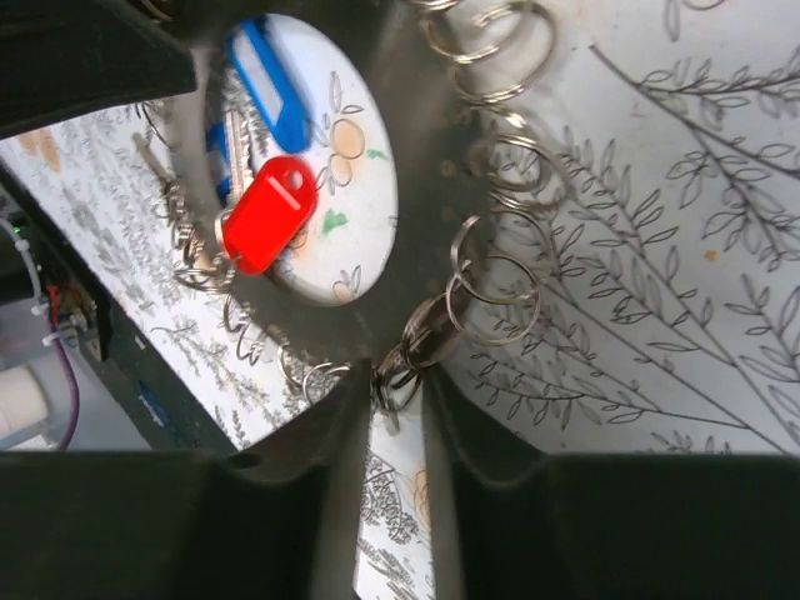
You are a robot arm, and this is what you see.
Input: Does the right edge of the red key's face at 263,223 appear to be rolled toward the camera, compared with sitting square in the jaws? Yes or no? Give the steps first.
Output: Normal (right, down, forward): (-0.49, 0.39, -0.78)
Line between the fingertips: (1.00, 0.00, -0.01)
Result: yes
